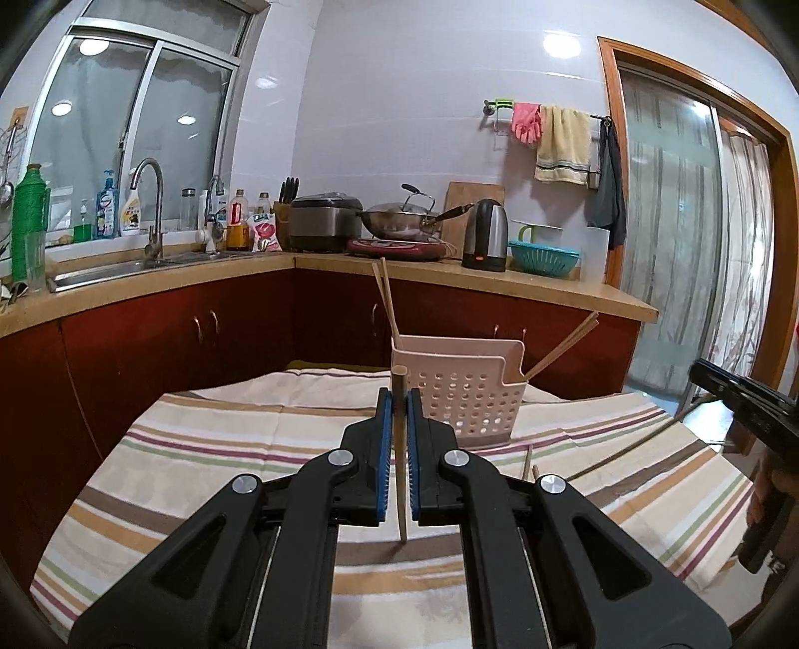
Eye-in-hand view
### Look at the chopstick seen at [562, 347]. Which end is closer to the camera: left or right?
Right.

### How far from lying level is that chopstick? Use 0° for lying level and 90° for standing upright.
55°.

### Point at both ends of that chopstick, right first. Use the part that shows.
[599, 314] and [523, 380]

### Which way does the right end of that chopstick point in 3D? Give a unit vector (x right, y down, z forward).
x=0.53, y=-0.64, z=-0.55

